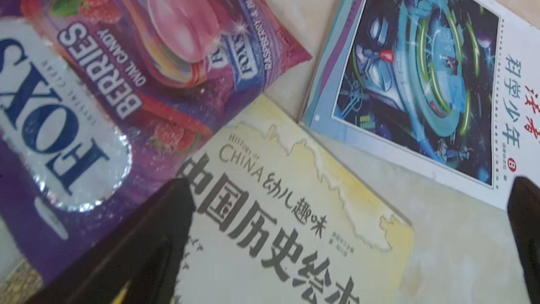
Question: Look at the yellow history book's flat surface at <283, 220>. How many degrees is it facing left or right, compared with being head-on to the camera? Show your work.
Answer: Normal (right, down, forward): x=0.23, y=0.02, z=-0.97
Result: 16° right.

